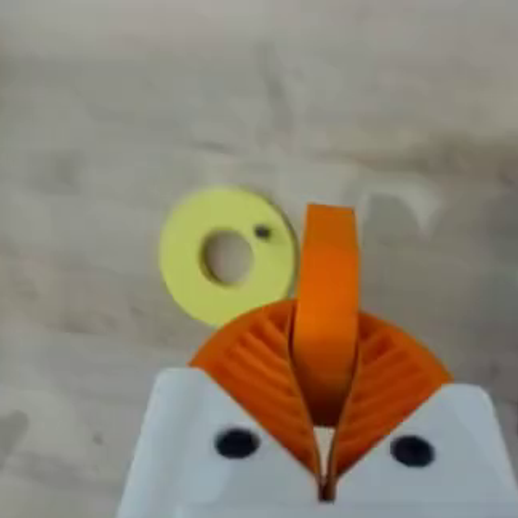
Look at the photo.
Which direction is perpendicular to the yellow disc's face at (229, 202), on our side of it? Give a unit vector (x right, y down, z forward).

(-0.21, 0.07, -0.97)

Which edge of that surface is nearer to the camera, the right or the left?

The right edge.

